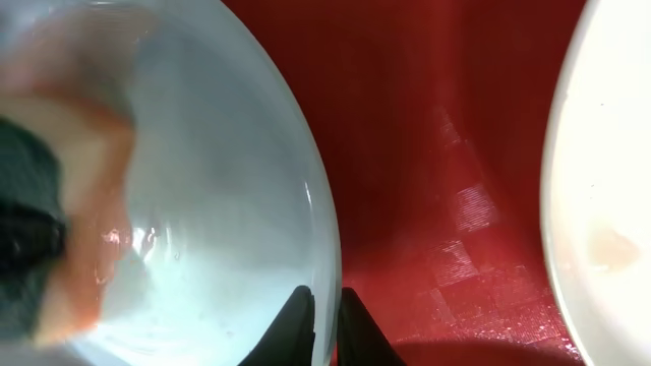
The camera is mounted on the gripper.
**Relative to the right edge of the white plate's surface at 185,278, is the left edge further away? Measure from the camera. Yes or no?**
Yes

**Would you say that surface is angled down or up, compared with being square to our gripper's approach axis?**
Up

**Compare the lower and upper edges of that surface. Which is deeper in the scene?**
Lower

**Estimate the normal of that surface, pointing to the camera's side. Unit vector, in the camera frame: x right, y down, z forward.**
x=-0.20, y=0.19, z=-0.96

